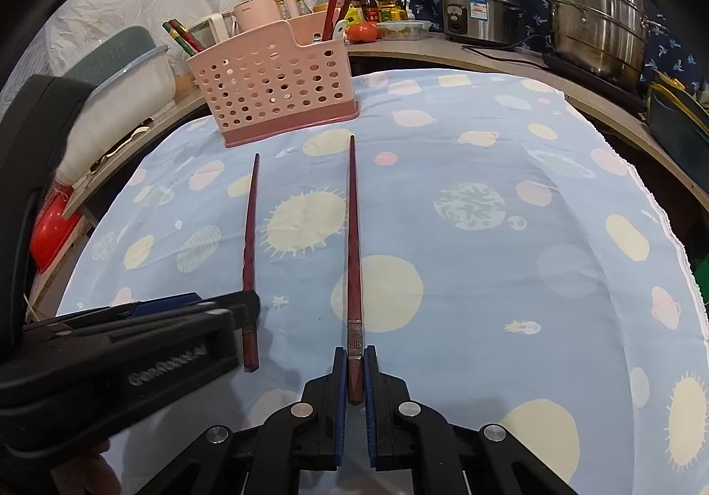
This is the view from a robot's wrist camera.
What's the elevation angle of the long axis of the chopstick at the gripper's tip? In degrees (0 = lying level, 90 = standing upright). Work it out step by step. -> Ends: lower (355,404); upper (352,135)
Axis, upper to lower (right, down, forward): (0.01, 0.74, -0.67)
Up: (-0.20, -0.63, -0.75)
Result: 2 degrees
